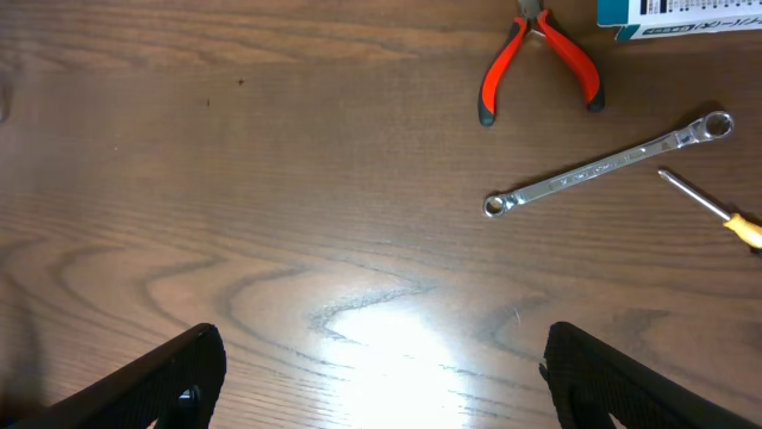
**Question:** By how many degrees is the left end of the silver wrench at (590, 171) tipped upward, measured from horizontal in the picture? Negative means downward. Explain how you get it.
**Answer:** Ends: left (483, 210); right (732, 119)
Result: -20

